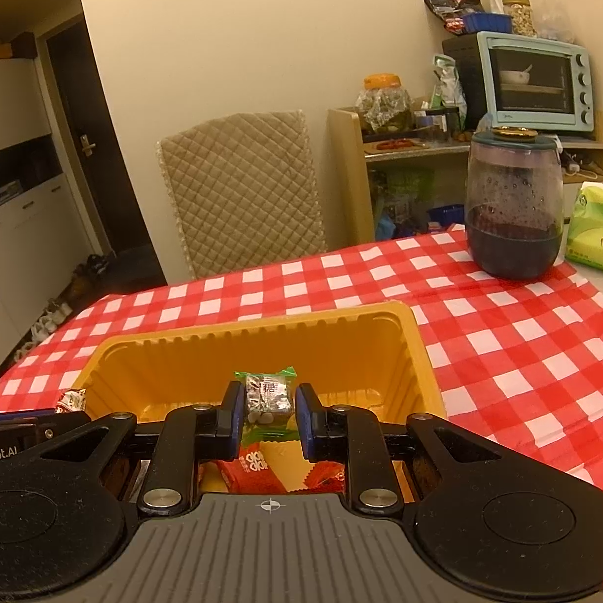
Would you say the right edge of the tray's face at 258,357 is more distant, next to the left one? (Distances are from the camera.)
Nope.

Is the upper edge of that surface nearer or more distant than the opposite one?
Nearer.

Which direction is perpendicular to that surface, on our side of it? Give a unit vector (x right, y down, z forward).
[-0.09, 0.29, -0.95]

